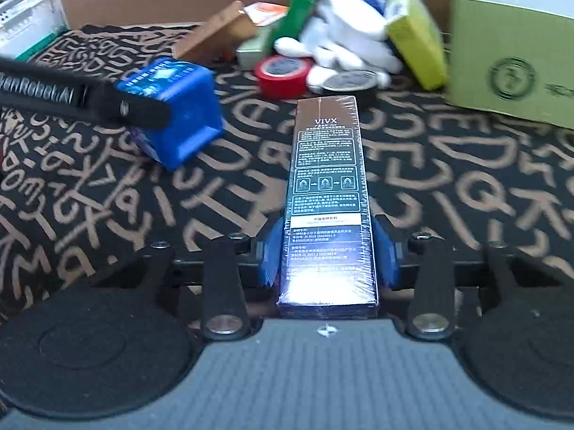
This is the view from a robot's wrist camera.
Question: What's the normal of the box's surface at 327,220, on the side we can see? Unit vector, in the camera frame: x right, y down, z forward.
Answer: x=-0.13, y=-0.64, z=-0.76

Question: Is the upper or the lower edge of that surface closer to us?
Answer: lower

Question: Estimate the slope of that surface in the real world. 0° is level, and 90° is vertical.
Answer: 2°

